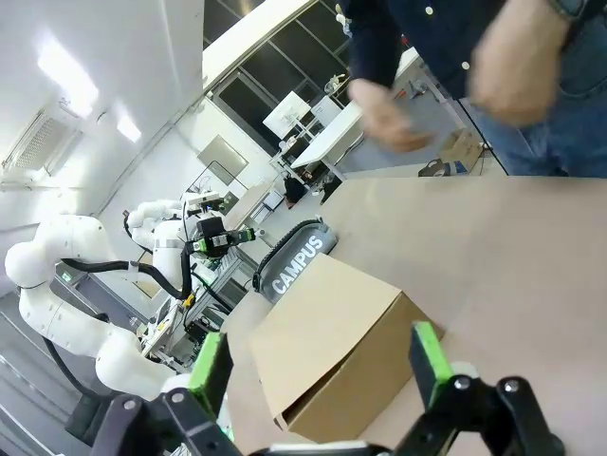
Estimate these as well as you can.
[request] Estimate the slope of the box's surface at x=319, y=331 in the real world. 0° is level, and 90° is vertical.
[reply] 2°
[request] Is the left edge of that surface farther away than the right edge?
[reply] yes
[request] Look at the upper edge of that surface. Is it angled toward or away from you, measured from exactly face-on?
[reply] away
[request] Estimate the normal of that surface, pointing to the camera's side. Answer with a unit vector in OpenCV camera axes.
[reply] (-0.69, -0.68, -0.26)
